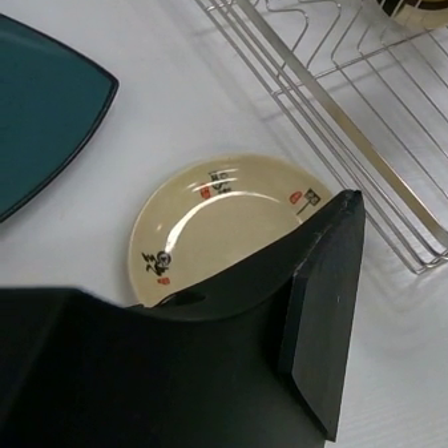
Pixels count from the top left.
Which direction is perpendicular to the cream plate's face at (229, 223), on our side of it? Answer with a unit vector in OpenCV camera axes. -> [0.00, -0.41, -0.91]
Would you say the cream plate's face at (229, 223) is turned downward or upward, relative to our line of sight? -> Up
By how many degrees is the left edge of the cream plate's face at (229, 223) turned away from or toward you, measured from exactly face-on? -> Toward by 1°
